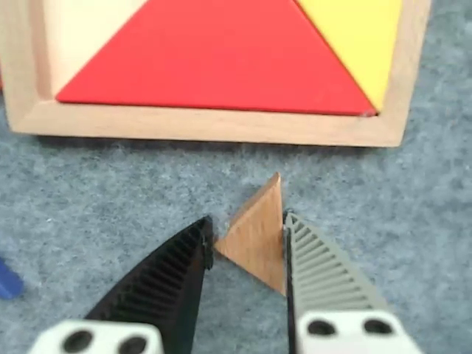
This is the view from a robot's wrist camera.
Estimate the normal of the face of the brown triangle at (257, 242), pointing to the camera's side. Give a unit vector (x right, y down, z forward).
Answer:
(-0.01, 0.38, -0.93)
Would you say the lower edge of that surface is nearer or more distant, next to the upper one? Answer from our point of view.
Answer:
More distant
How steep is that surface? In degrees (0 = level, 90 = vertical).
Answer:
8 degrees
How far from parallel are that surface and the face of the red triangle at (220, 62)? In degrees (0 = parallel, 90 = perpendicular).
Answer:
7 degrees
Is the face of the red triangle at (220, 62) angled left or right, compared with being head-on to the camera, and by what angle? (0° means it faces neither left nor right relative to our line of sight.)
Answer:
1 degree right
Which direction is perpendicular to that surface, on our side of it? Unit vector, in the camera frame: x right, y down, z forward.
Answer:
(0.07, 0.28, -0.96)
